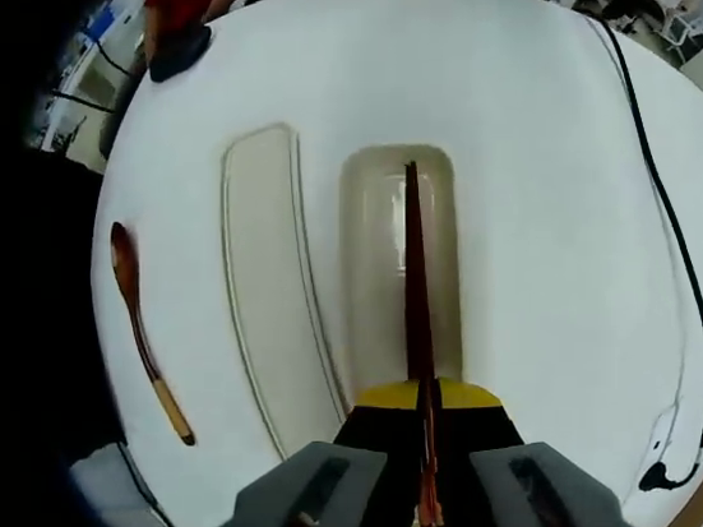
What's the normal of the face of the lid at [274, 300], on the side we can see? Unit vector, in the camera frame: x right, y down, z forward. (-0.19, -0.07, -0.98)
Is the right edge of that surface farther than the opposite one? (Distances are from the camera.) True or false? False.
